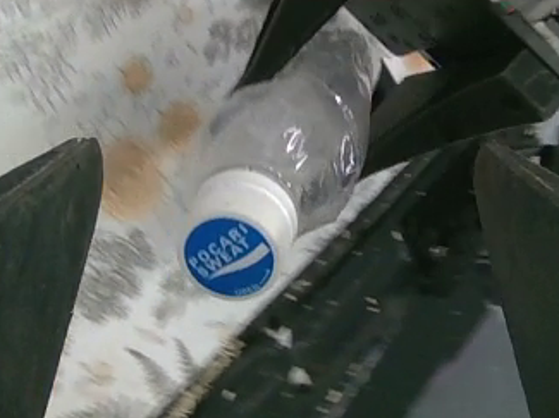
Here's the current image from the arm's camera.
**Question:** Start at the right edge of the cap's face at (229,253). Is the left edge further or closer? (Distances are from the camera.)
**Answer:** further

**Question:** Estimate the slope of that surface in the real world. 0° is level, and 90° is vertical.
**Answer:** 56 degrees

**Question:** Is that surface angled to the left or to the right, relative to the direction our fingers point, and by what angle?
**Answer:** left by 9 degrees

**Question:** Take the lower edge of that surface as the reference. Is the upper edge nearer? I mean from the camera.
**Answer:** yep

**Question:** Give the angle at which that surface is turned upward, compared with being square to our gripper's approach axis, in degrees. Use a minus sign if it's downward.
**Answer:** 32

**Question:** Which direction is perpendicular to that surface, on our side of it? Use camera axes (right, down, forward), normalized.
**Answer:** x=-0.16, y=0.48, z=-0.86

